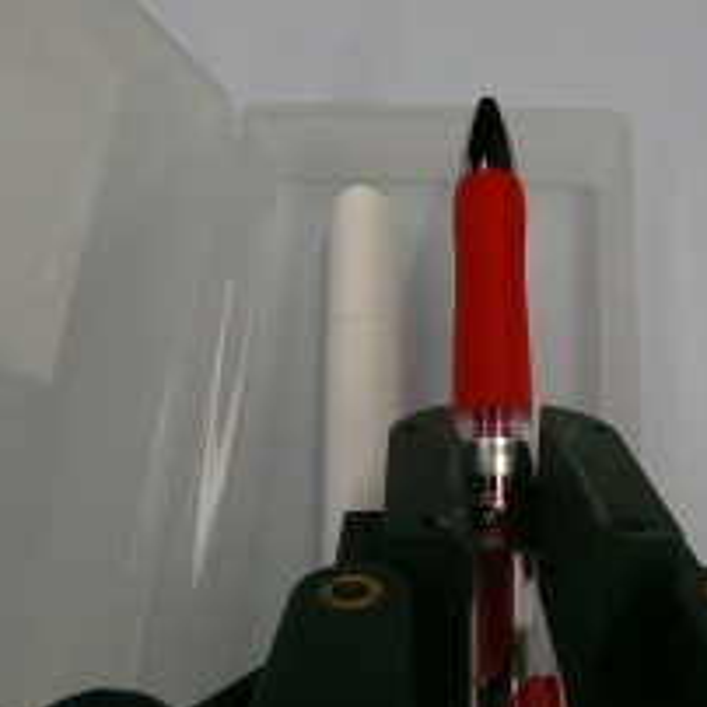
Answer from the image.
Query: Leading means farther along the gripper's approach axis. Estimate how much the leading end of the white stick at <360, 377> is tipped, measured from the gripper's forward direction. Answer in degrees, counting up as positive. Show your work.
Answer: Ends: upper <372, 187>; lower <348, 562>
Axis, lower to upper (right, down, forward): (0.07, -0.93, 0.35)
Fingers: (0.10, -0.22, 0.97)
Result: 57
